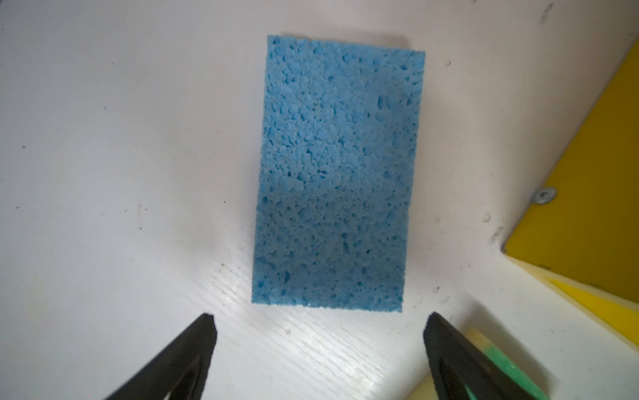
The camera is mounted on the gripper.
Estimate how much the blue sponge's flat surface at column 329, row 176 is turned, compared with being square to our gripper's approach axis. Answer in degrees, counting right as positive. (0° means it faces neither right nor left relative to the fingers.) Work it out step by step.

Normal (right, down, forward): (0.04, 0.05, -1.00)
Fingers: (-0.02, -0.47, 0.88)
Result: 1

